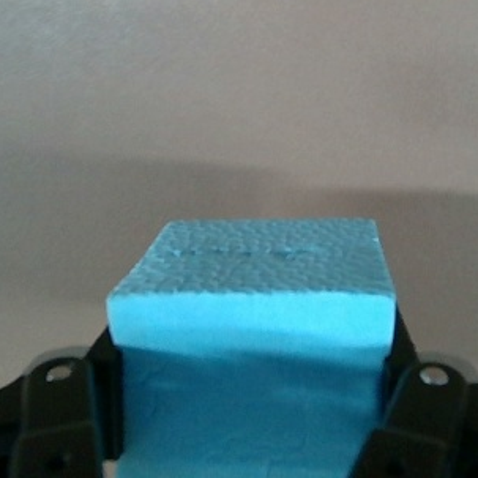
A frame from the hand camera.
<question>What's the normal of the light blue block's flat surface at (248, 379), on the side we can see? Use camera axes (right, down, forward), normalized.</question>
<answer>(-0.14, 0.35, -0.93)</answer>
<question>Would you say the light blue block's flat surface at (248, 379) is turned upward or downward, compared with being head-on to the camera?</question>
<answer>down</answer>
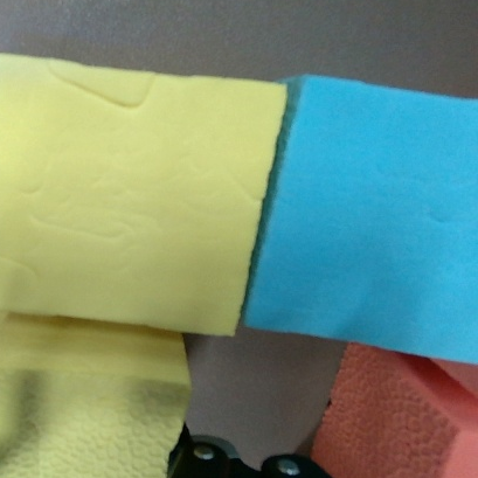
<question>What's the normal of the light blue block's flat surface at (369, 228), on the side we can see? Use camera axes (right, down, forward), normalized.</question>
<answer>(0.21, 0.25, -0.95)</answer>
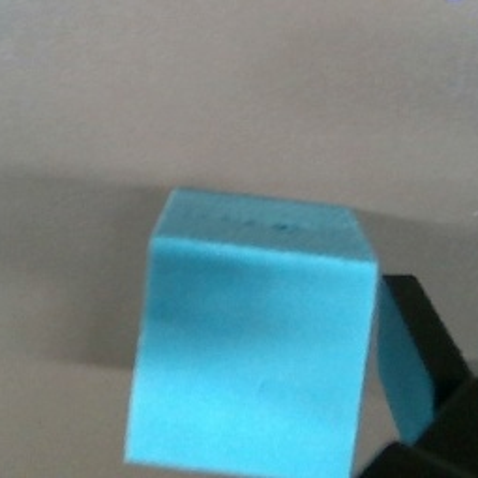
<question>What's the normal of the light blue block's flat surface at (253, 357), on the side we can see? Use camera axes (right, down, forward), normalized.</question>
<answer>(0.01, 0.30, -0.95)</answer>
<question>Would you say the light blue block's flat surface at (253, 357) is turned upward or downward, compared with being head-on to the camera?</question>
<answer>down</answer>
